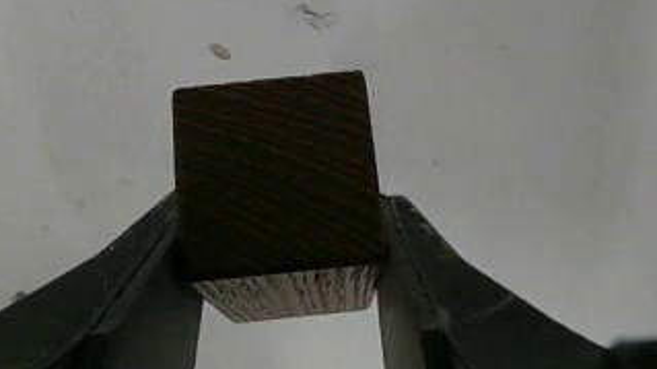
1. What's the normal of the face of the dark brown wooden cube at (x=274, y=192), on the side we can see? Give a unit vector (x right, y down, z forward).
(-0.08, -0.23, -0.97)
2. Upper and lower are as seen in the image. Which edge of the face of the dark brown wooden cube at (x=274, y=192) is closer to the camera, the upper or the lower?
the lower edge
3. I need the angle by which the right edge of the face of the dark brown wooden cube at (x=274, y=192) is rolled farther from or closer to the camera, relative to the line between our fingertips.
closer to the camera by 5 degrees
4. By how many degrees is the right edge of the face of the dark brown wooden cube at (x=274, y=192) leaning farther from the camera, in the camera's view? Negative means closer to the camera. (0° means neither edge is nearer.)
-8
